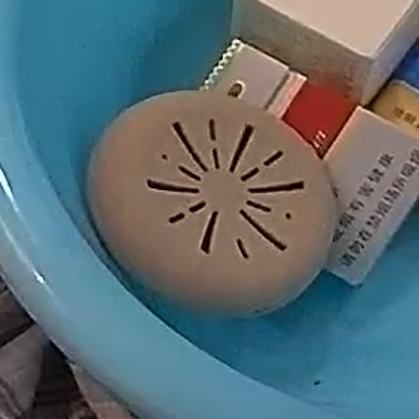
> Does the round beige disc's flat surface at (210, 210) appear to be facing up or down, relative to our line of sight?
Up
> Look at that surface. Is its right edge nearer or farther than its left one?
Farther
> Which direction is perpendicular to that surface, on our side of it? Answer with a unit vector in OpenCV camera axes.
(0.42, -0.34, -0.84)
